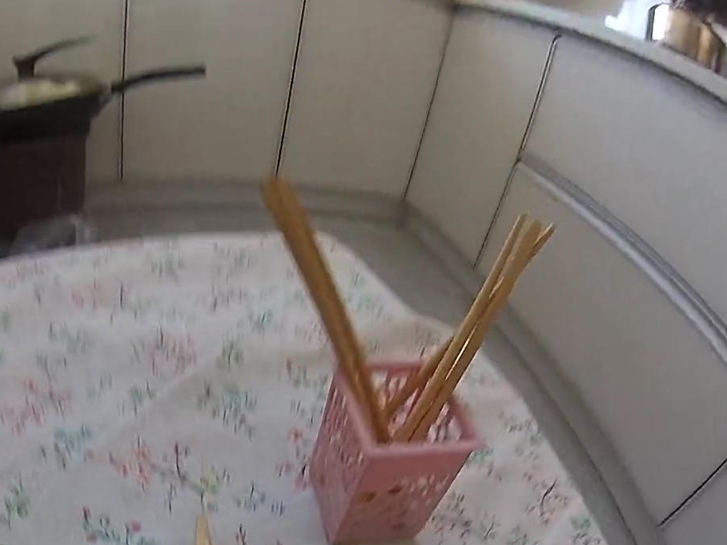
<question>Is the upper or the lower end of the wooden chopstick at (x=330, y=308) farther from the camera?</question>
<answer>lower</answer>
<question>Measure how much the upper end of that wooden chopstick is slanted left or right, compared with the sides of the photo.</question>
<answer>23 deg left</answer>
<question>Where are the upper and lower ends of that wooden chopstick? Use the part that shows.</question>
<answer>(x=269, y=178) and (x=382, y=442)</answer>
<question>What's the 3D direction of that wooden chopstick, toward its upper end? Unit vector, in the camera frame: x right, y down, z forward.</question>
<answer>(-0.34, -0.90, -0.27)</answer>
